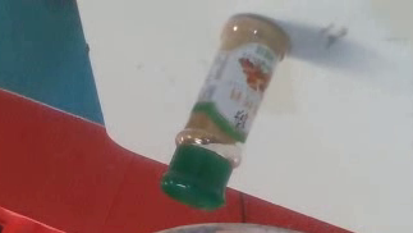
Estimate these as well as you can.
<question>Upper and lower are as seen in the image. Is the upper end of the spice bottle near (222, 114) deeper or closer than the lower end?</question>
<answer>Deeper</answer>
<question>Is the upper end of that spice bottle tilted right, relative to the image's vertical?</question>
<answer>Yes</answer>
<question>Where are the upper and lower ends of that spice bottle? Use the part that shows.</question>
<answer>(260, 17) and (188, 204)</answer>
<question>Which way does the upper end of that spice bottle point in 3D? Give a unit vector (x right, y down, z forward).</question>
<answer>(0.32, -0.88, 0.34)</answer>
